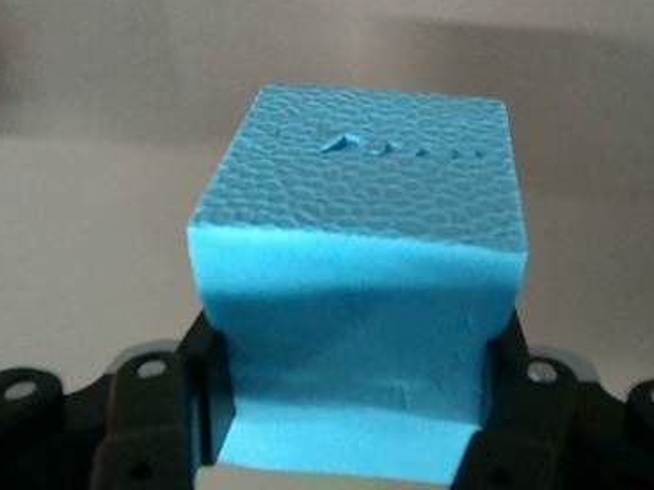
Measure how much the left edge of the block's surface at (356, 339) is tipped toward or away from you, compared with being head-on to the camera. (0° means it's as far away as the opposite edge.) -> 5 degrees away from me
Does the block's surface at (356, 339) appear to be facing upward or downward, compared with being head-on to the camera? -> downward
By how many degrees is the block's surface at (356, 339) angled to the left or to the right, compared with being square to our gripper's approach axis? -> 1 degree to the left
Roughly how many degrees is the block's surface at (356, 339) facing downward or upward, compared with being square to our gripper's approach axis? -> 20 degrees downward
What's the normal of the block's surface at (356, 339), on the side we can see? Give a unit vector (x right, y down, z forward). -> (-0.10, 0.63, -0.77)
